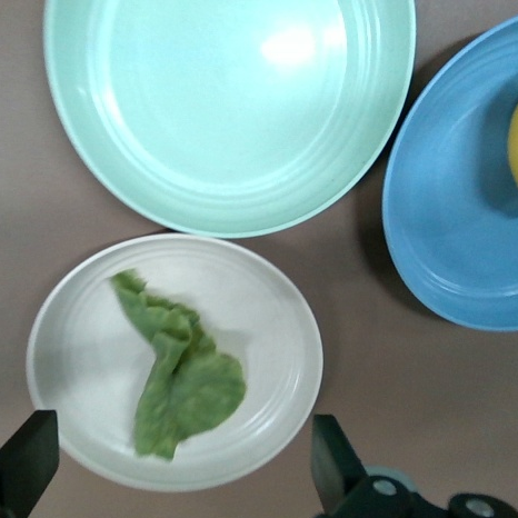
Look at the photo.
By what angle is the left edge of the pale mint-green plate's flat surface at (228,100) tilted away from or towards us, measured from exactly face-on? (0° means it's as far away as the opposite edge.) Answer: Towards by 6 degrees.
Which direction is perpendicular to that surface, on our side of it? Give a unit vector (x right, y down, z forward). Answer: x=0.16, y=0.26, z=-0.95
